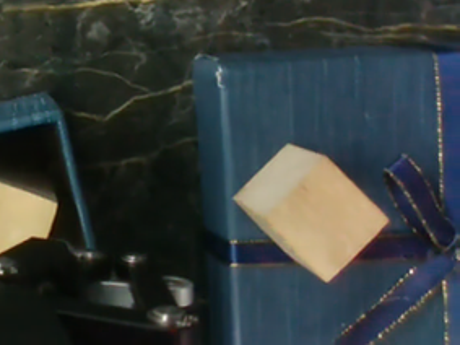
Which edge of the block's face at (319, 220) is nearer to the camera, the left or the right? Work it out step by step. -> Normal (right, down, forward): [0.28, 0.11, -0.95]
Result: The left edge
